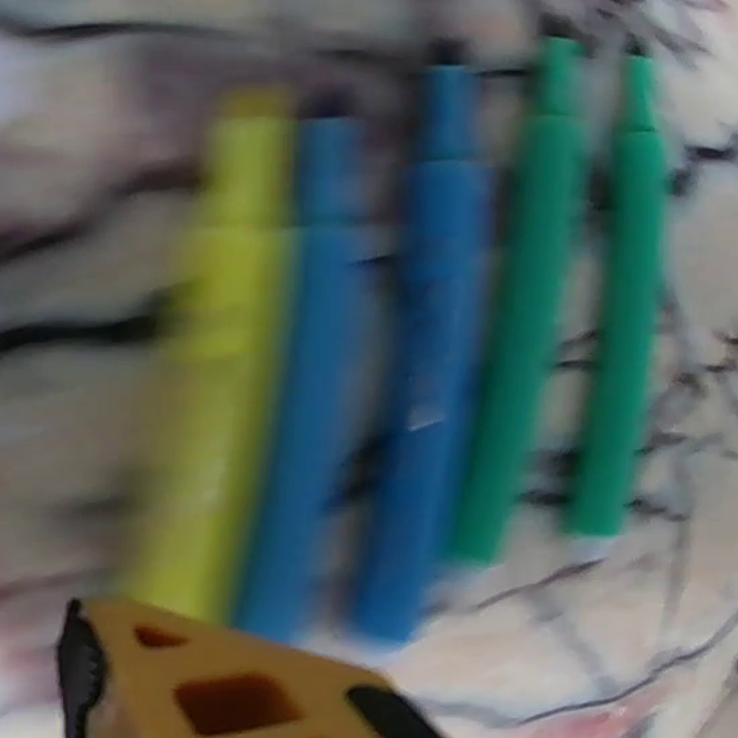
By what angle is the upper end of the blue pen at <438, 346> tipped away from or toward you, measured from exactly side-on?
4° away
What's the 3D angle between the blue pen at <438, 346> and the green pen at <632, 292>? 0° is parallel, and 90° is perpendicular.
2°
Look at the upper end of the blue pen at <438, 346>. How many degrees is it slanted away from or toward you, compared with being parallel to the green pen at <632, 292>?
1° toward
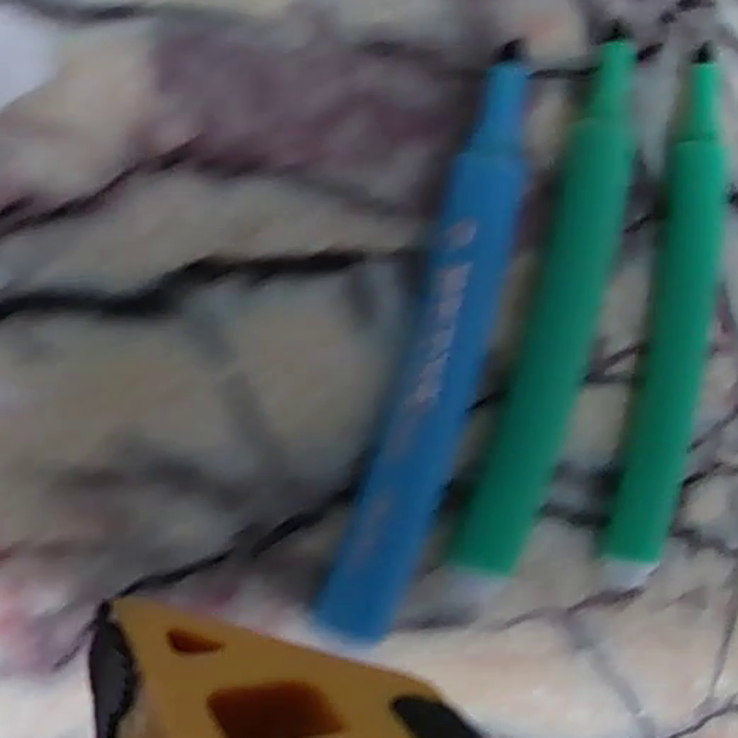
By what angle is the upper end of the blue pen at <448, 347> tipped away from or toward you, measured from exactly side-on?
7° away
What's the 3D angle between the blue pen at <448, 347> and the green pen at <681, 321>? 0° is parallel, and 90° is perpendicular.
4°
